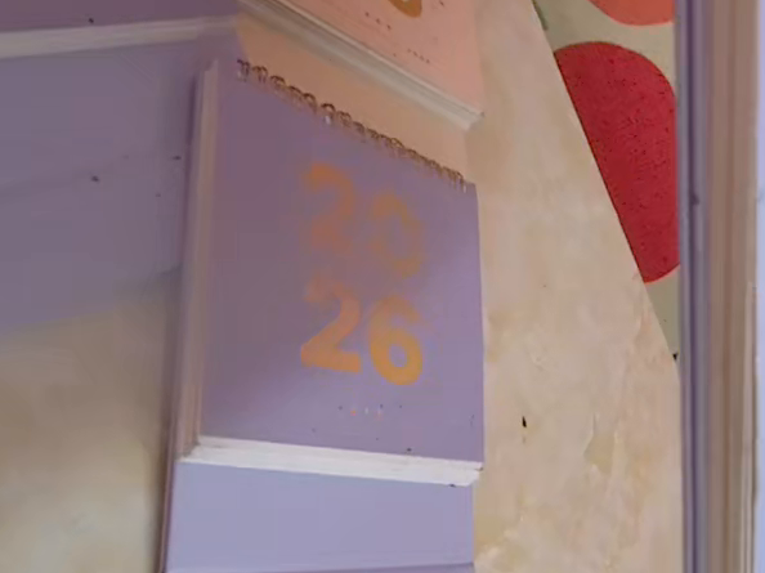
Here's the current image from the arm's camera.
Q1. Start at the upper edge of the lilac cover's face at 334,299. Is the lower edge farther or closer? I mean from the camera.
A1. Closer

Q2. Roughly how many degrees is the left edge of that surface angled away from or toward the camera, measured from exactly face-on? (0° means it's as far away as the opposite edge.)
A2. Toward by 43 degrees

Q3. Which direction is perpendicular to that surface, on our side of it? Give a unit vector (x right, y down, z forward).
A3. (0.70, -0.23, -0.67)

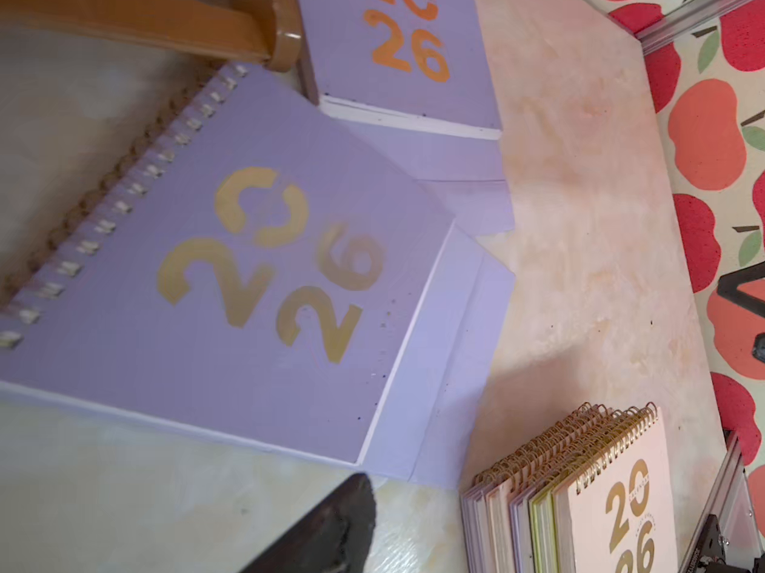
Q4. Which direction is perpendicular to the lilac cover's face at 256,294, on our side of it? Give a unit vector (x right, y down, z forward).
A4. (0.45, -0.13, -0.88)

